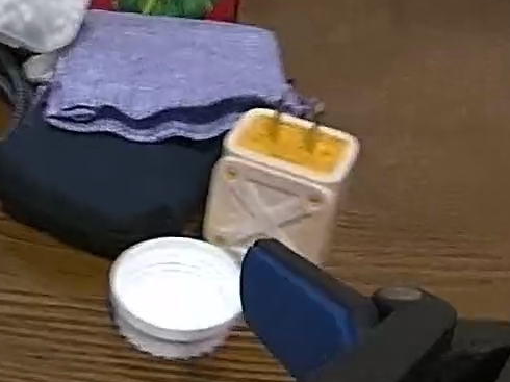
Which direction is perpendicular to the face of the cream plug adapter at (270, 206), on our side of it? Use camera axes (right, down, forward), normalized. [-0.34, 0.49, -0.80]
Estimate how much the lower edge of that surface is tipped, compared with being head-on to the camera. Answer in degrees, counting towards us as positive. -33
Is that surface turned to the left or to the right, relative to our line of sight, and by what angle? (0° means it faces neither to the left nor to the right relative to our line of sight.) 23° left
